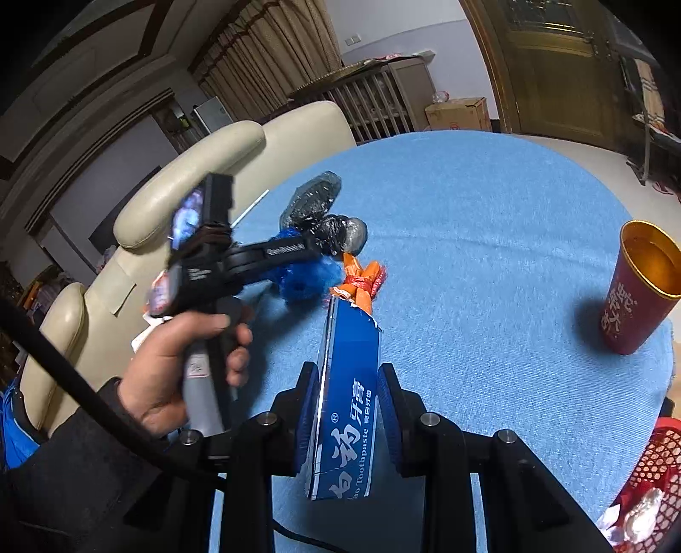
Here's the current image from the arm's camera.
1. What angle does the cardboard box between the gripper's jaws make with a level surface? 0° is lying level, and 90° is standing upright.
14°
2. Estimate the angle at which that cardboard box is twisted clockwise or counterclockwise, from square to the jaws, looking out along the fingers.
5° clockwise
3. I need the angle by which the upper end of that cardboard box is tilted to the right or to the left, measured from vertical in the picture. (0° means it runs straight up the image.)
4° to the right
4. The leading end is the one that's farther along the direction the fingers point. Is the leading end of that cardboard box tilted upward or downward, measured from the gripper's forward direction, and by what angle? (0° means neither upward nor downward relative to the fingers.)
50° upward
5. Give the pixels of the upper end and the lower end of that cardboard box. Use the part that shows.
(353, 298) and (340, 502)
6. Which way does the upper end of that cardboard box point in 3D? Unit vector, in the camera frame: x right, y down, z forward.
(0.07, -0.86, 0.51)
